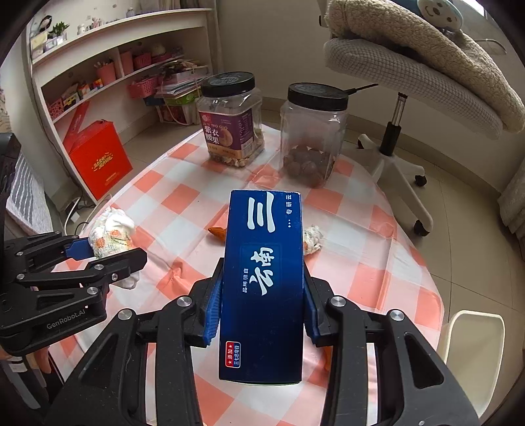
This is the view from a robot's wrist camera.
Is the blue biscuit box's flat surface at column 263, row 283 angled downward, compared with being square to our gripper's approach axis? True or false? False
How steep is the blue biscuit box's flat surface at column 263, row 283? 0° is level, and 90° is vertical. 15°
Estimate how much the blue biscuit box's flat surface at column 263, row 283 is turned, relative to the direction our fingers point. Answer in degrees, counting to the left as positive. 1
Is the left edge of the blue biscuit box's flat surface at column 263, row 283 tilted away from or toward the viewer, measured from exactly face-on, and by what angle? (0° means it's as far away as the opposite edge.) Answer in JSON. {"direction": "none", "degrees": 0}
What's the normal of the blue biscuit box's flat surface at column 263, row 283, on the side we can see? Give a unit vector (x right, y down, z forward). [-0.01, -0.41, -0.91]
